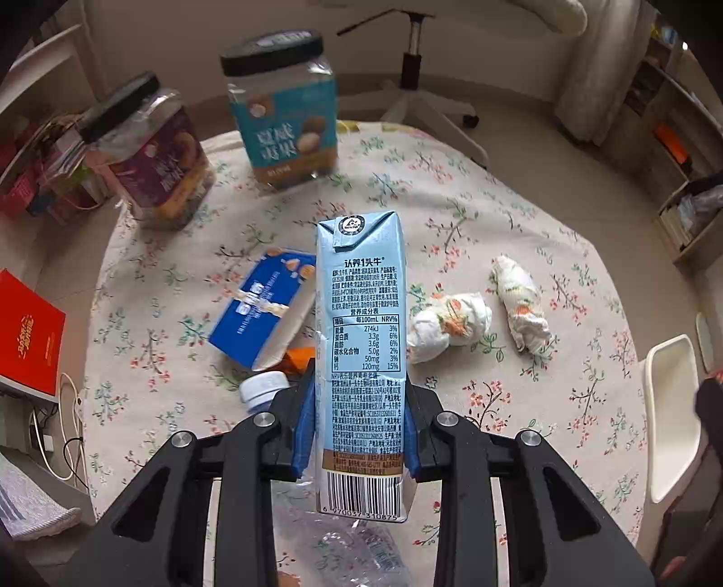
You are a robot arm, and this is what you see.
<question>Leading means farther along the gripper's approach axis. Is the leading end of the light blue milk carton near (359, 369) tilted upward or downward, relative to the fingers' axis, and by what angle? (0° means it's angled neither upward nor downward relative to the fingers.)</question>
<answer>Up by 61°</answer>
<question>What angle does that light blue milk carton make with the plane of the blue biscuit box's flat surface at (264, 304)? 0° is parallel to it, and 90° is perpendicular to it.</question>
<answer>17°</answer>
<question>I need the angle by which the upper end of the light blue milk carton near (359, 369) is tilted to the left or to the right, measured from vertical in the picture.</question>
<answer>Left by 1°</answer>
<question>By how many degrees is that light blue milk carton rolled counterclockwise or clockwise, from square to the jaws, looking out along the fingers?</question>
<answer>CCW by 2°</answer>
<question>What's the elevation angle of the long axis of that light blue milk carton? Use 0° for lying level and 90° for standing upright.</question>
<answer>10°</answer>
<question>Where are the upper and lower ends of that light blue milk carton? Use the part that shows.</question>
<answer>(355, 212) and (362, 524)</answer>
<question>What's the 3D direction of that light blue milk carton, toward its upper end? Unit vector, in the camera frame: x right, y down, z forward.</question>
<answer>[-0.03, -0.97, 0.26]</answer>
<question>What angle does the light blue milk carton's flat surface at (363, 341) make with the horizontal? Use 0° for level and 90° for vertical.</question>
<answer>16°</answer>
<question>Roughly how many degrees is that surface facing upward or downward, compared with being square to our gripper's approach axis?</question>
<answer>Up by 28°</answer>
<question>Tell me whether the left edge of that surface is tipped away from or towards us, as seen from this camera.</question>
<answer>Away</answer>
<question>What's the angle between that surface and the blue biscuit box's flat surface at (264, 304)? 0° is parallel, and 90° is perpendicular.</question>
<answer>18°</answer>
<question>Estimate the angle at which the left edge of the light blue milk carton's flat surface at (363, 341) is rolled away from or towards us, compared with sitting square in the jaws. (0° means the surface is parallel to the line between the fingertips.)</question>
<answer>Away by 12°</answer>
